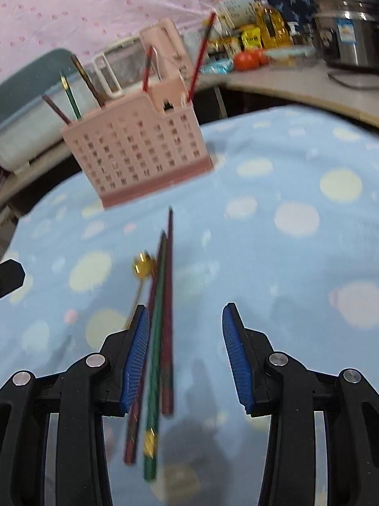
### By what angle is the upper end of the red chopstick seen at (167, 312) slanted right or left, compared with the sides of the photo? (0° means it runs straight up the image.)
Right by 1 deg

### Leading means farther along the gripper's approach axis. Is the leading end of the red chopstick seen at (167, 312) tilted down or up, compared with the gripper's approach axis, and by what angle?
Up by 30 deg

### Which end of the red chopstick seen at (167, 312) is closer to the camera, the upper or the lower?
The lower end

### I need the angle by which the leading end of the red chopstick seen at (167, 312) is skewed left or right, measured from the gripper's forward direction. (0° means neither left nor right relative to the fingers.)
Left by 2 deg

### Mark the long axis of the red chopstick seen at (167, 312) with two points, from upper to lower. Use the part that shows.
(170, 207) and (167, 416)

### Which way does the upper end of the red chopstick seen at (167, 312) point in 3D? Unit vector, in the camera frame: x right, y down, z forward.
x=-0.04, y=-0.71, z=0.70

